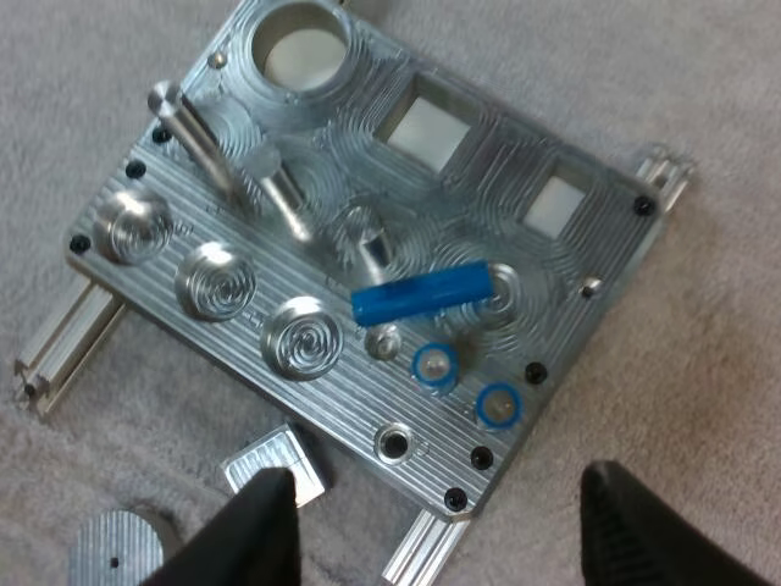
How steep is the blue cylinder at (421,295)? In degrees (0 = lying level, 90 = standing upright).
1°

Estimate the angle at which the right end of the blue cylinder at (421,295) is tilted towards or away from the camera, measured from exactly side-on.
1° towards

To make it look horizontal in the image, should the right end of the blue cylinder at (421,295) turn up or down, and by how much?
turn it 13° down

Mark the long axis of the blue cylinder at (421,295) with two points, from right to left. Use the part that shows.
(491,278) and (352,311)

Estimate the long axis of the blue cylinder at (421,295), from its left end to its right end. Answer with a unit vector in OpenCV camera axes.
[0.97, -0.23, -0.06]

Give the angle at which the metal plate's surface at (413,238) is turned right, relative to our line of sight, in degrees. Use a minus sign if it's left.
-4

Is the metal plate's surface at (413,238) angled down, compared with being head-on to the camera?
no

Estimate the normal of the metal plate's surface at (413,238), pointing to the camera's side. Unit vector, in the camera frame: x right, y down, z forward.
[-0.10, -0.21, -0.97]

